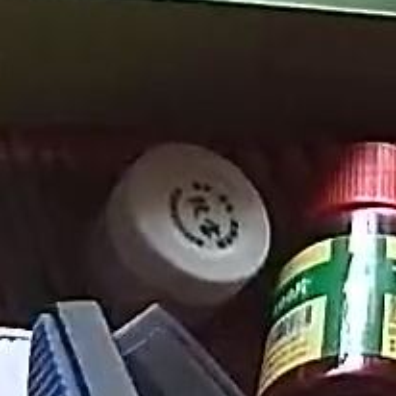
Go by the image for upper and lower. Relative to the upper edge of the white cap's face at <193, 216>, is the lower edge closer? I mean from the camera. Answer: yes
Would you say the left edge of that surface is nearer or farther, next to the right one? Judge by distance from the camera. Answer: nearer
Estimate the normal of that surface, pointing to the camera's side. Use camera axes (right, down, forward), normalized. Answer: [0.47, -0.55, -0.69]
